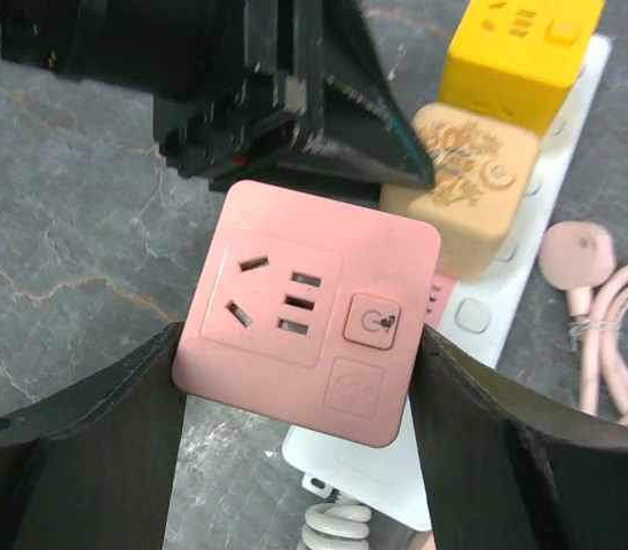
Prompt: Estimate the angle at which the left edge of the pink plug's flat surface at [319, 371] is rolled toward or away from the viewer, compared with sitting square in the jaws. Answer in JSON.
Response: {"direction": "away", "degrees": 3}

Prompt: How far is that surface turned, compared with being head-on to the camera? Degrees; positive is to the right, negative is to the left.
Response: -1

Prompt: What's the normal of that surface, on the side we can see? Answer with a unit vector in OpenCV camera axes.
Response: [-0.03, -0.17, -0.98]

